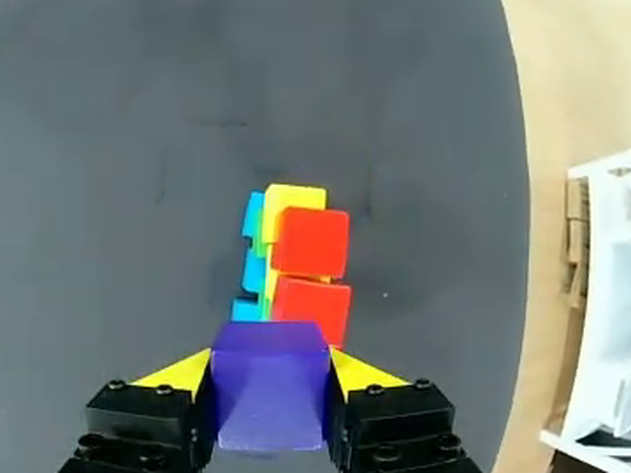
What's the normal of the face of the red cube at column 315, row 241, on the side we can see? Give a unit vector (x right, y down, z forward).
[0.20, -0.05, -0.98]
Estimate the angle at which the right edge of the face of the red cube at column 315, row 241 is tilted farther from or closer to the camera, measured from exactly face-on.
farther by 12°
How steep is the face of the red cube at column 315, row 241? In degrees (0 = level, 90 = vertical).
2°
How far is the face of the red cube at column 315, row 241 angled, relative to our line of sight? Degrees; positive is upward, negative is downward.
2
